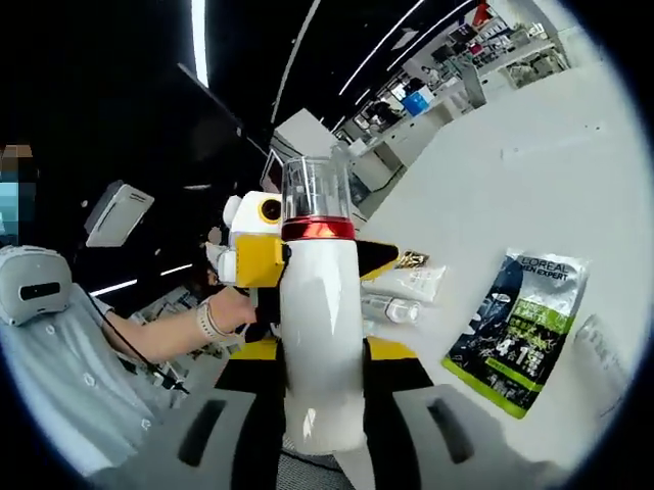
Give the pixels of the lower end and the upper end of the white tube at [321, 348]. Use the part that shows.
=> [323, 454] and [319, 239]
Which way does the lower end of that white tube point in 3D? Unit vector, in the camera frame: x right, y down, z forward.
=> [0.02, 0.97, -0.25]
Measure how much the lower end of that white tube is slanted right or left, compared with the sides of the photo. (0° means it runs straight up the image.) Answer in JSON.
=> {"direction": "right", "degrees": 1}
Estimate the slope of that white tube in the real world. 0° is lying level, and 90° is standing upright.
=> 38°
